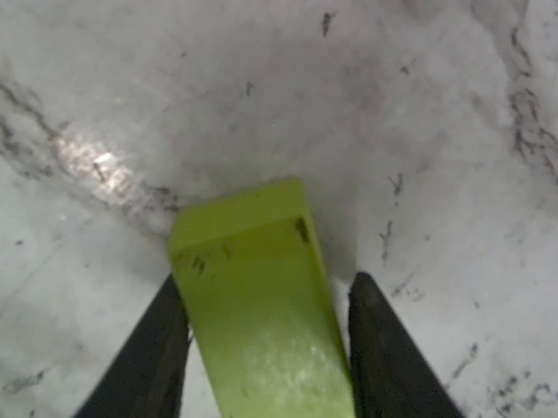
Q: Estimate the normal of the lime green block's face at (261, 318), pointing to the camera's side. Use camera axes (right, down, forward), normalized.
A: [0.05, 0.42, -0.91]
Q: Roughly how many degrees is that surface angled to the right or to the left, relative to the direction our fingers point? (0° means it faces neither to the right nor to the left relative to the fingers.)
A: 1° right.
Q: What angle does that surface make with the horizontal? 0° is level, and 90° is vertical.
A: 5°.
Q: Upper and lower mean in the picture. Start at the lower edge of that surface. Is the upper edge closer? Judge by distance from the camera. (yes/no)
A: Yes.
